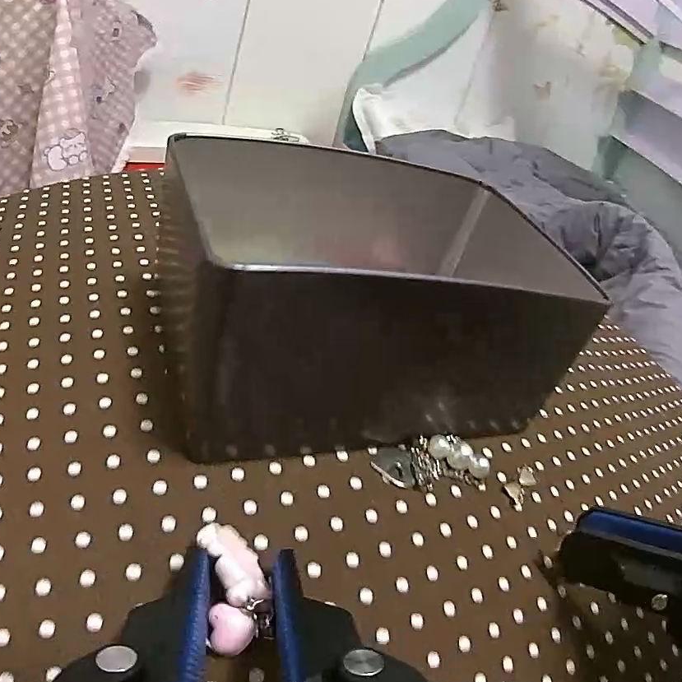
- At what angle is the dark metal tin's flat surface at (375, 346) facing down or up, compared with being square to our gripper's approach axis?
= 37 degrees down
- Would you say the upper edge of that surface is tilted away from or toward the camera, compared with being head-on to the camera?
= toward
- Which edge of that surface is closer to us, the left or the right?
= left
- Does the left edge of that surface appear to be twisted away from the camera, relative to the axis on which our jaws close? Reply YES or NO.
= NO
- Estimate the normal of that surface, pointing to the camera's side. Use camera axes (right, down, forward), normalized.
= [0.34, 0.65, -0.68]
